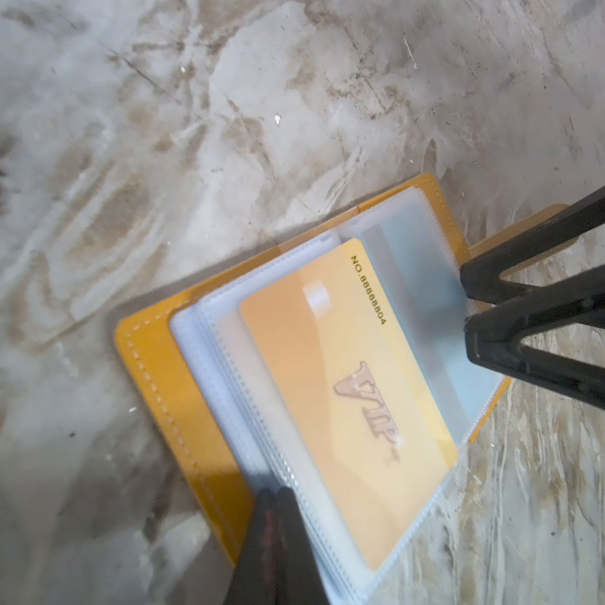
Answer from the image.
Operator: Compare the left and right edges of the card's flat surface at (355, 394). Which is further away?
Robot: the right edge
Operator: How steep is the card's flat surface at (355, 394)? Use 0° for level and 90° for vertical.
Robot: 0 degrees
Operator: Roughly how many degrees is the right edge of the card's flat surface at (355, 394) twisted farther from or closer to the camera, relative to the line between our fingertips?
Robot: farther from the camera by 28 degrees
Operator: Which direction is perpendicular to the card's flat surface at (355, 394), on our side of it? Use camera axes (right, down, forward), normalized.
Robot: (0.54, -0.22, -0.81)
